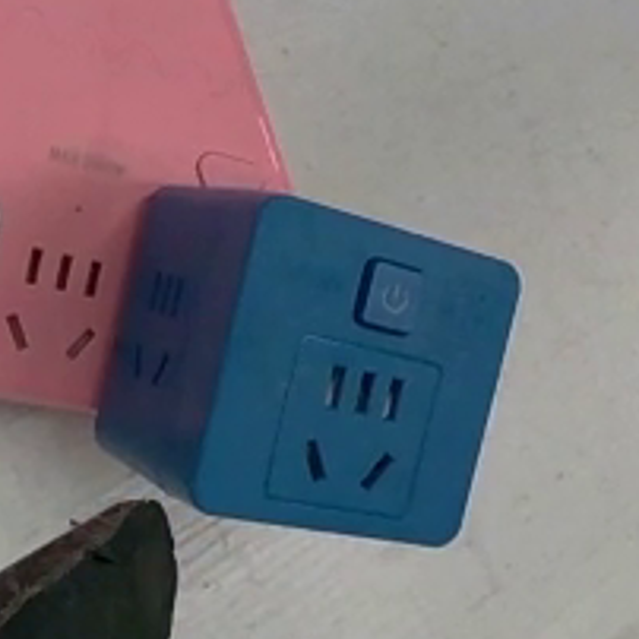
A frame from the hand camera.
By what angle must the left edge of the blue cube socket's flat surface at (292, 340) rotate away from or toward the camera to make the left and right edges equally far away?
Turn it 25 deg away from the camera
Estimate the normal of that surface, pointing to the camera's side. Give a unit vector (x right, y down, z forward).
[0.44, 0.10, -0.89]
